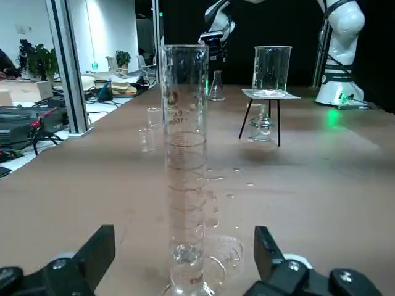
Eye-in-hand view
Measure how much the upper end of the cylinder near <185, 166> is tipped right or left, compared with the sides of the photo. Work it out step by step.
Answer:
Ends: upper <183, 45>; lower <187, 295>
Result: left by 1°
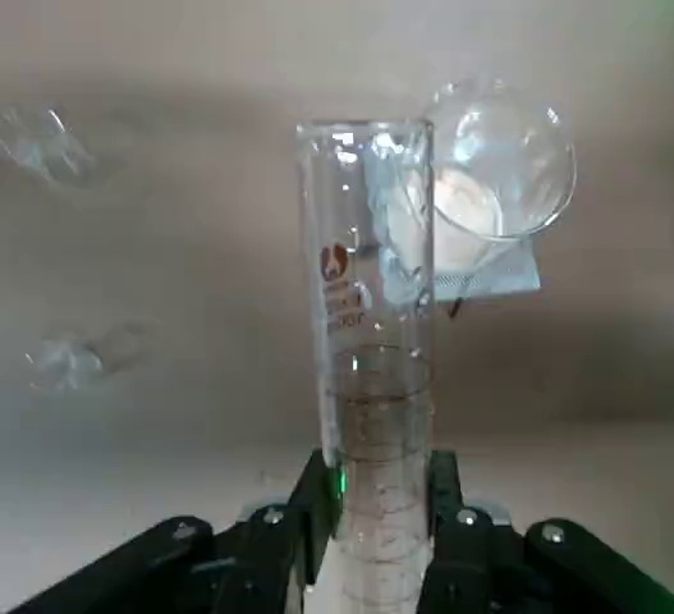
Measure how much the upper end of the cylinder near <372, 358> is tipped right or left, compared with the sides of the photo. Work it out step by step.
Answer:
Ends: upper <352, 121>; lower <395, 613>
Result: left by 5°
